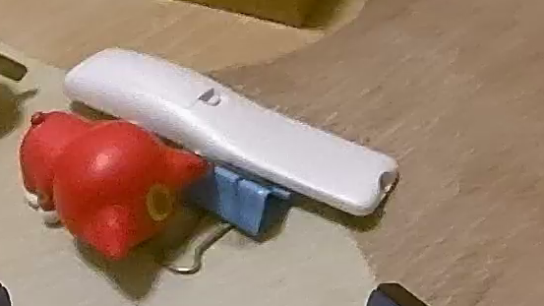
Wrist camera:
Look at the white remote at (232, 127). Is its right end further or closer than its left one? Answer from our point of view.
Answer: Closer
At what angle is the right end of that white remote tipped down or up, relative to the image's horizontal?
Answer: 24° down
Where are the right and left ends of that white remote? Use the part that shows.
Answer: (390, 196) and (73, 57)
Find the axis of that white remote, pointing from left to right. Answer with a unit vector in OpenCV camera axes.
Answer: [0.88, 0.39, -0.28]
